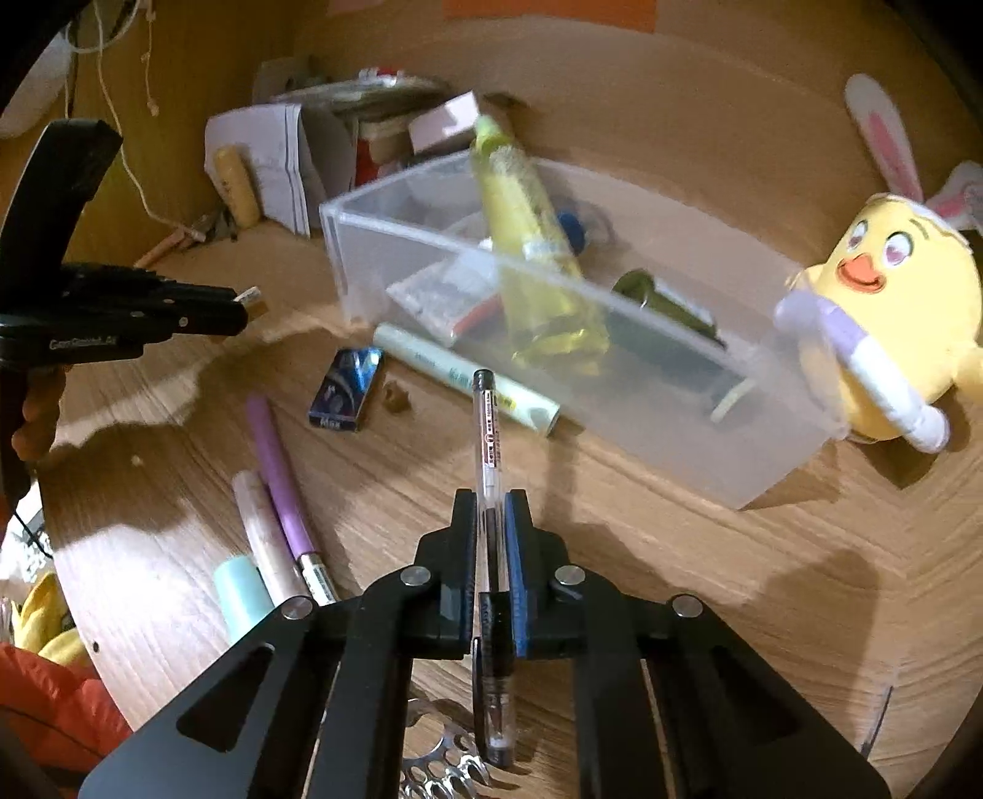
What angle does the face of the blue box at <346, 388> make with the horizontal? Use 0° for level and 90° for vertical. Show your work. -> Normal (right, down, forward): (0.04, -0.63, -0.78)
Up: (0.05, -0.64, -0.77)
Result: 1 deg.
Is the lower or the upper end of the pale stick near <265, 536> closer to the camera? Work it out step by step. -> Ends: upper <243, 470>; lower <293, 601>
Axis, lower to upper (right, down, forward): (-0.60, -0.63, 0.49)
Result: Lower.
